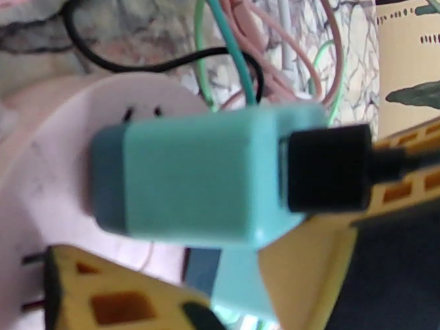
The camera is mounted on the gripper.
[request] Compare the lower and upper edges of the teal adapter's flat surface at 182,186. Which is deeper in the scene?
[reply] the lower edge
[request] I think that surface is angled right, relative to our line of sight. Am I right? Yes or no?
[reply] no
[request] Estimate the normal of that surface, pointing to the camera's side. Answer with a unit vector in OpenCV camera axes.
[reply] (-0.49, 0.17, -0.85)
